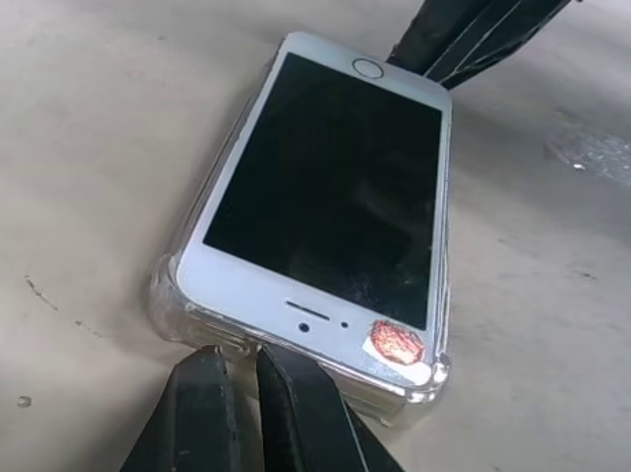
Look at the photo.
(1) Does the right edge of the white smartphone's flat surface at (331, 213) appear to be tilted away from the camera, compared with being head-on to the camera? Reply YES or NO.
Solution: YES
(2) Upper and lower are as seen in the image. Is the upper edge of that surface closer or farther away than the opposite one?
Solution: farther away
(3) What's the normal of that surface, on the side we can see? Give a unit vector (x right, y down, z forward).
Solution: (0.35, -0.66, -0.67)
